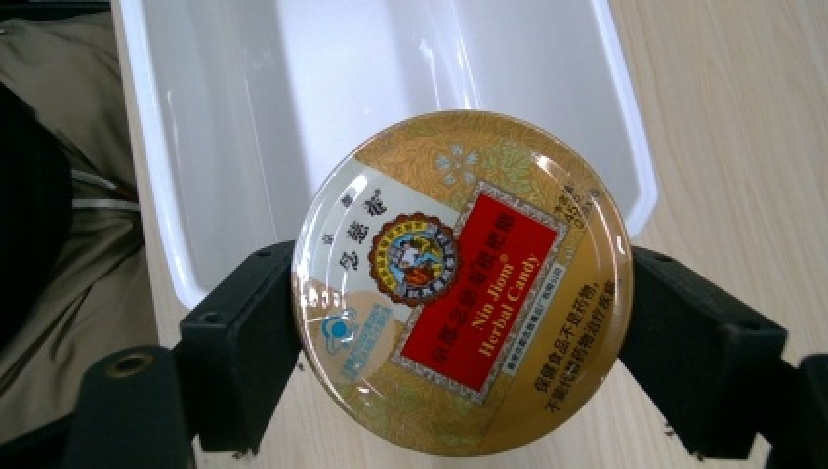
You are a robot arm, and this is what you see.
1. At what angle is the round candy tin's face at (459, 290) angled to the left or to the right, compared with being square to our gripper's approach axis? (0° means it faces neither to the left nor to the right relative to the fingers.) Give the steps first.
Normal (right, down, forward): (0.04, 0.00, -1.00)
Fingers: (-0.01, -0.31, 0.95)
Result: right by 2°
